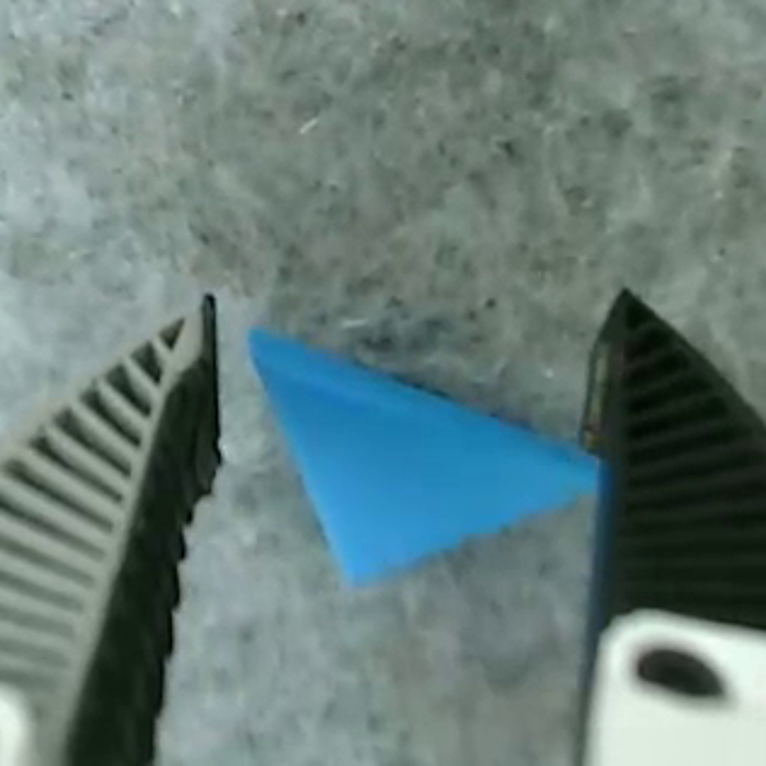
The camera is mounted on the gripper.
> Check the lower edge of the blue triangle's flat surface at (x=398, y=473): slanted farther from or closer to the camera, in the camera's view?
farther from the camera
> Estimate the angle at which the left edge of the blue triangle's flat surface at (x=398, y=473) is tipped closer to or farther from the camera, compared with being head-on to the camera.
1 degree closer to the camera
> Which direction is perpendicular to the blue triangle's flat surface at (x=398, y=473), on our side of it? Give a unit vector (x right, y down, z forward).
x=0.00, y=0.37, z=-0.93
